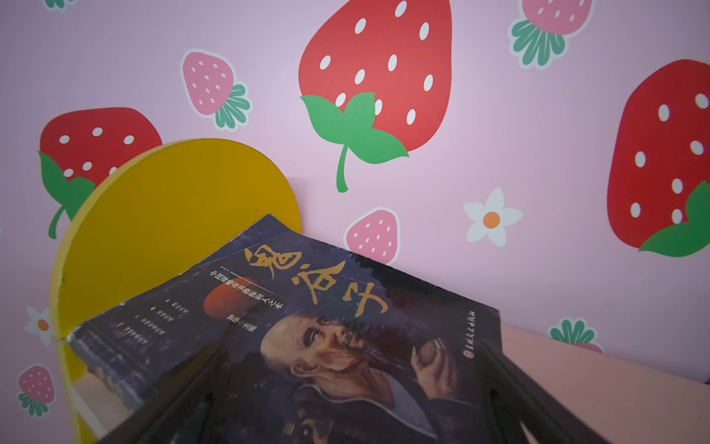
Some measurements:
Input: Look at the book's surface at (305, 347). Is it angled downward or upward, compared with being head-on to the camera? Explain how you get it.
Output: Normal (right, down, forward): (0.17, -0.87, -0.46)
Result: Up
